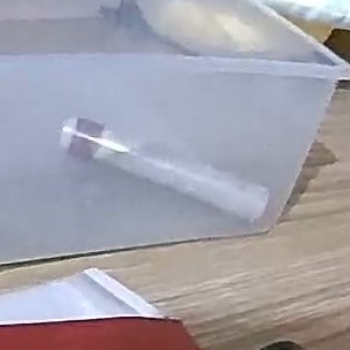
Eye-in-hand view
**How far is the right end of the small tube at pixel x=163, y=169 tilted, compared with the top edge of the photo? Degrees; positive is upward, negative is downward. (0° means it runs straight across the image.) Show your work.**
Ends: right x=265, y=210; left x=60, y=132
Result: -21

